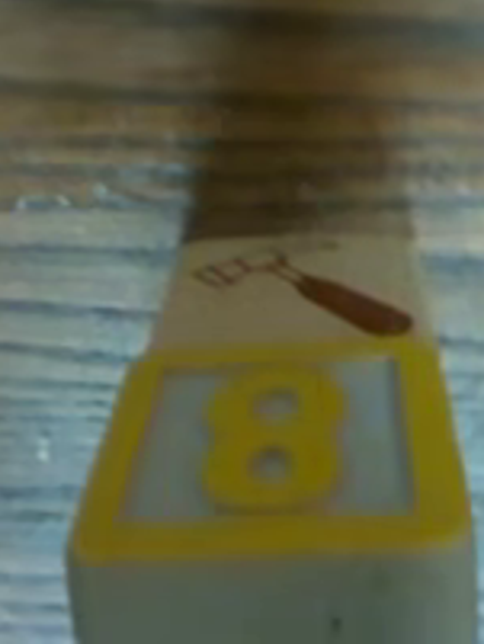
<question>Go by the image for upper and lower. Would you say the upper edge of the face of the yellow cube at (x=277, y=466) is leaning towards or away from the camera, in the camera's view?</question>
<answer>away from the camera</answer>
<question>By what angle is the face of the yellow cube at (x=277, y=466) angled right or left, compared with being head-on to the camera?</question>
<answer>6° left</answer>
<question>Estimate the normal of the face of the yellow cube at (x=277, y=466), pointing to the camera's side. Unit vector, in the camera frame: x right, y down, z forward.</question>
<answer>[-0.08, -0.85, -0.52]</answer>
